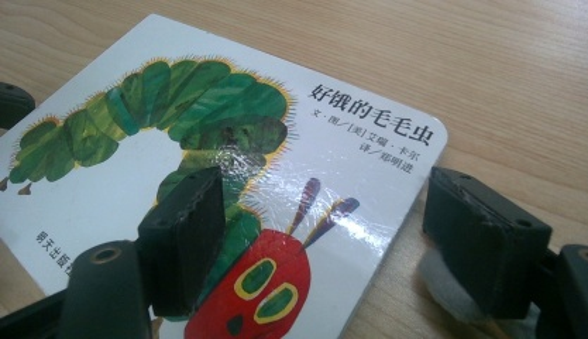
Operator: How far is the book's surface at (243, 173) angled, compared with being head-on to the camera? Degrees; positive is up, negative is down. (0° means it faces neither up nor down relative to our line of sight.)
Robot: 30
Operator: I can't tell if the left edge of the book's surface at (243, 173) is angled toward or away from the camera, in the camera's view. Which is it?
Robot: away from the camera
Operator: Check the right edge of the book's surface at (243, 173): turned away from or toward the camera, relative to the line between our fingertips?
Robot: toward the camera
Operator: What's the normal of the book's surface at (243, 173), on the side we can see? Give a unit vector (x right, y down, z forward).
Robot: x=-0.18, y=-0.49, z=-0.86
